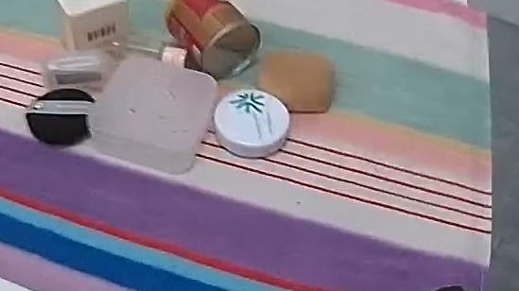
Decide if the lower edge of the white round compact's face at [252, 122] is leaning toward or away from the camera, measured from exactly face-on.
Toward.
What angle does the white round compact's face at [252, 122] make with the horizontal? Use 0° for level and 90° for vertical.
1°.
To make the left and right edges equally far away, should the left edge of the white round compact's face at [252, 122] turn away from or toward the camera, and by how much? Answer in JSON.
{"turn": "away", "degrees": 8}
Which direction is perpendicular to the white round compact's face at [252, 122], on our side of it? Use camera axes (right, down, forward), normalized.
x=0.12, y=-0.61, z=-0.79
